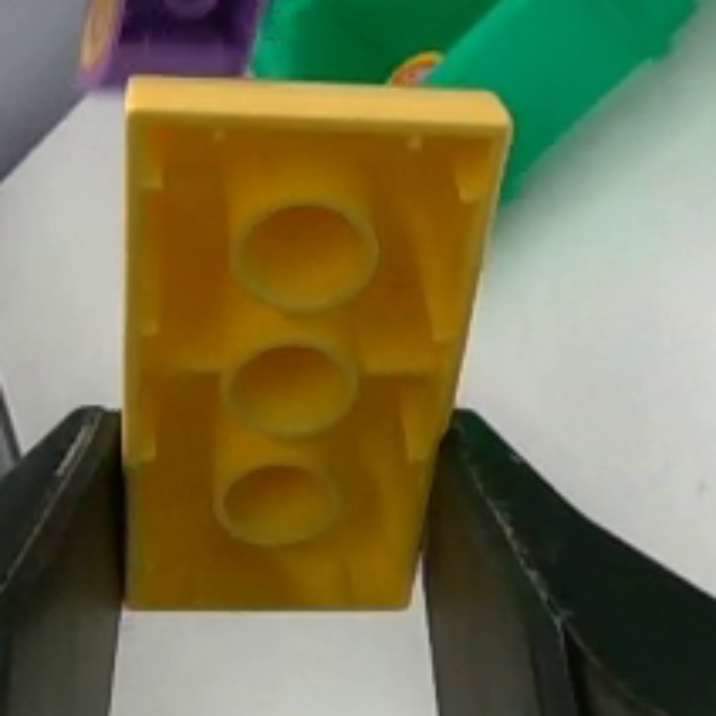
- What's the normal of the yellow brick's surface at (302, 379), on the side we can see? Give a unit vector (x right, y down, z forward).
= x=0.10, y=0.61, z=-0.79
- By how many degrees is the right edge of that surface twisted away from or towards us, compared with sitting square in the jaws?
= 3° away.
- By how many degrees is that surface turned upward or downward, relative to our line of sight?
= 38° down.
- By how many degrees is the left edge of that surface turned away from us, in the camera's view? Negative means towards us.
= -5
